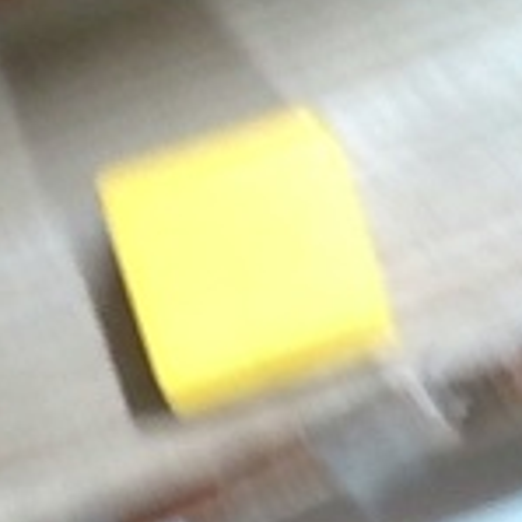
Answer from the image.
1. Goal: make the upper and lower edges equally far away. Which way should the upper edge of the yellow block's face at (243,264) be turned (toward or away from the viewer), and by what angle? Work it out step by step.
Normal (right, down, forward): x=0.00, y=-0.07, z=-1.00
Result: turn it toward the viewer by 4°
